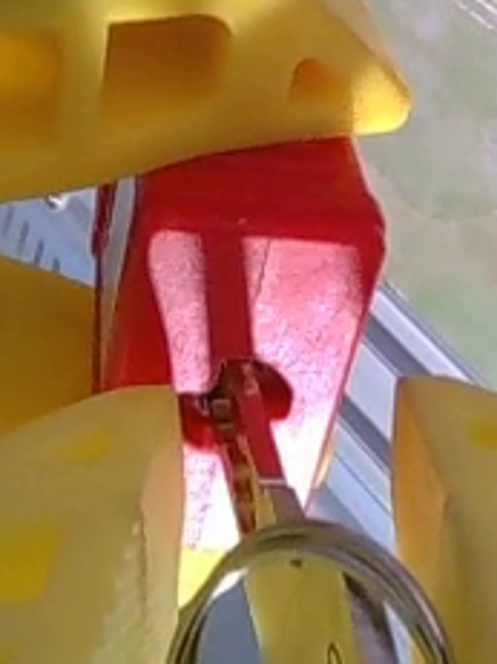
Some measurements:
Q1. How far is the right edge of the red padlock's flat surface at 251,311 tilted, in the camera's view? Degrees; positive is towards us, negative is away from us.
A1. -2

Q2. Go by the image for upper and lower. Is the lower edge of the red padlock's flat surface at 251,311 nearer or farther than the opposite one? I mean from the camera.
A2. farther

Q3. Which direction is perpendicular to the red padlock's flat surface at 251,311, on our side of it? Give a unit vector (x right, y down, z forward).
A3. [0.02, 0.65, -0.76]

